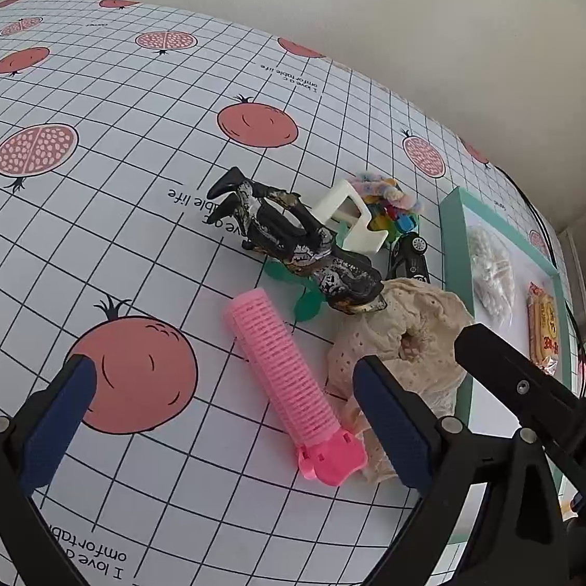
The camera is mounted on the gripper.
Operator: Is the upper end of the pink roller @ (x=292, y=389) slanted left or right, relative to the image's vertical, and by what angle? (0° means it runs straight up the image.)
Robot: 31 degrees left
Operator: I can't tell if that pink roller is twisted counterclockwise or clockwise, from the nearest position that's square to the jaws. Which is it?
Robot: counterclockwise
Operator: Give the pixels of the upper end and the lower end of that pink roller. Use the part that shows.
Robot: (x=237, y=296) and (x=346, y=481)
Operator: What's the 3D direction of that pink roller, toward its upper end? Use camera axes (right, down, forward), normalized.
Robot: x=-0.53, y=-0.83, z=0.15
